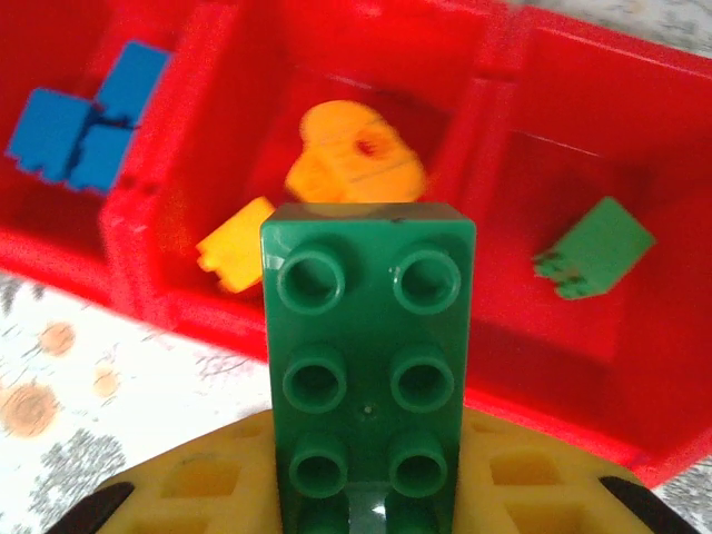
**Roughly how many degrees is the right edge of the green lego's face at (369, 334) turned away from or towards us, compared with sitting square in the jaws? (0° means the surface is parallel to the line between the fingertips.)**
0 degrees

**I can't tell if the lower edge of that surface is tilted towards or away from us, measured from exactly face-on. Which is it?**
away

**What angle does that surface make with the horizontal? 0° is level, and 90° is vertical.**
24 degrees

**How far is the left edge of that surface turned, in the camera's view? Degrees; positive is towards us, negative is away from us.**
2

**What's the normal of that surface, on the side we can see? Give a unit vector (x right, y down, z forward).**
(-0.01, 0.27, -0.96)

